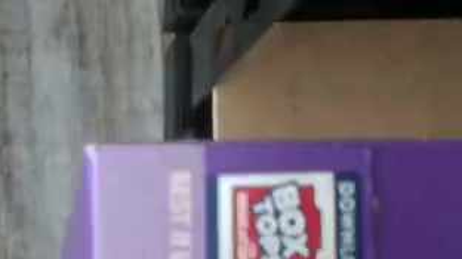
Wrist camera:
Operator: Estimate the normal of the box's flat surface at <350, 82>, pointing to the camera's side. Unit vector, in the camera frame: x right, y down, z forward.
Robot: (0.26, -0.26, -0.93)
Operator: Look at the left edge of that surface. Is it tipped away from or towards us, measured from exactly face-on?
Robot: Towards.
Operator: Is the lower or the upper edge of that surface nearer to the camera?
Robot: Lower.
